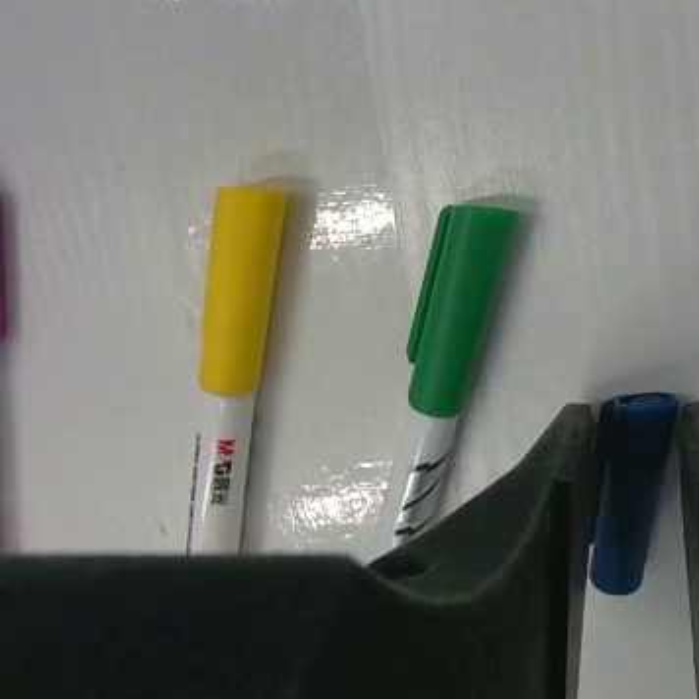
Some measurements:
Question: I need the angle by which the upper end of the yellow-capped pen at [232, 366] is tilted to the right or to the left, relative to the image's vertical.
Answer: 7 degrees right

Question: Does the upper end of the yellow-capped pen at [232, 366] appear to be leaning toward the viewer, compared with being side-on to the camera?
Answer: yes

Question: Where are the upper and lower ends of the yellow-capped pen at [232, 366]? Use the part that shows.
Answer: [255, 185] and [209, 552]

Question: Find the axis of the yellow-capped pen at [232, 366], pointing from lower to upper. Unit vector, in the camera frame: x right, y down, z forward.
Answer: [0.15, -0.93, -0.35]

